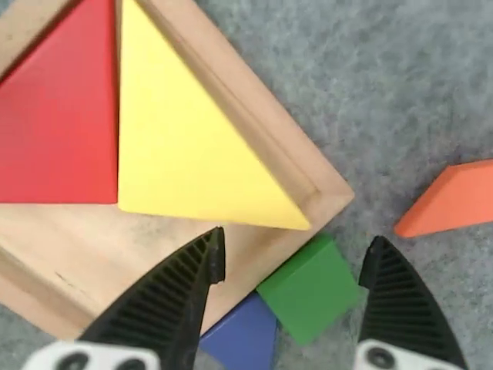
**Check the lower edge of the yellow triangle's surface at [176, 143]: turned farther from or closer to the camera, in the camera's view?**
farther

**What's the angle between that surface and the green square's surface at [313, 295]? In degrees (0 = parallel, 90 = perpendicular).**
5°

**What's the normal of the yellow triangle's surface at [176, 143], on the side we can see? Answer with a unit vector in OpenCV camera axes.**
x=0.13, y=0.30, z=-0.95

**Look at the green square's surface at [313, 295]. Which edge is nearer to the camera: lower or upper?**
upper

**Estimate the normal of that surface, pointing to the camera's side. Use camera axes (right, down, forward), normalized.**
x=0.21, y=0.26, z=-0.94

